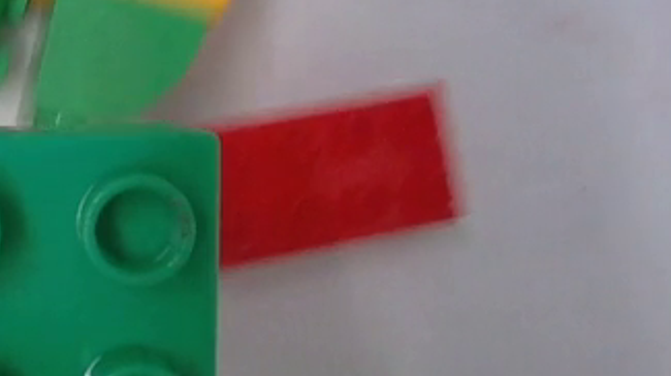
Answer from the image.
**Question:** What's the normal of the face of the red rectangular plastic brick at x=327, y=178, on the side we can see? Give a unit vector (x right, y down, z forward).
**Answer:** (0.46, -0.02, -0.89)

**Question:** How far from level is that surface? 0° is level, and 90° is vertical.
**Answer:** 2 deg

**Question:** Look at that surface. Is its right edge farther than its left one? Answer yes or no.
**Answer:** Yes

